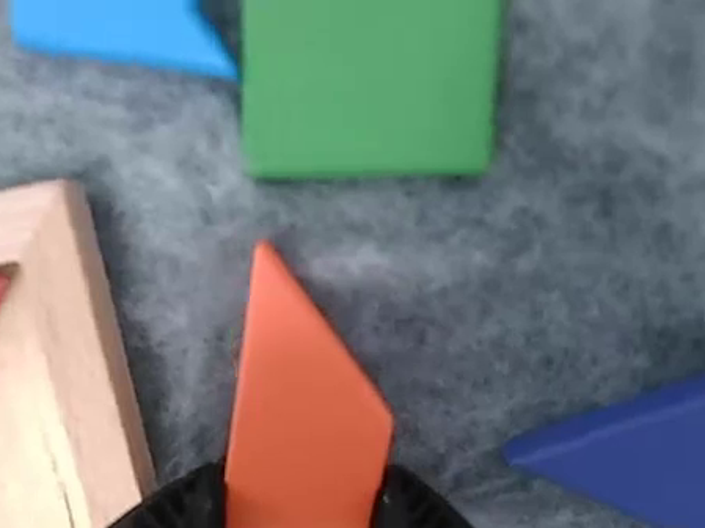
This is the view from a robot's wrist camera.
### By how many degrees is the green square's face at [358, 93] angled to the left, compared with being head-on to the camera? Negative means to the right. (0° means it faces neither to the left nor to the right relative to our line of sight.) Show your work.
Normal (right, down, forward): (0.03, 0.10, -0.99)
Result: -2

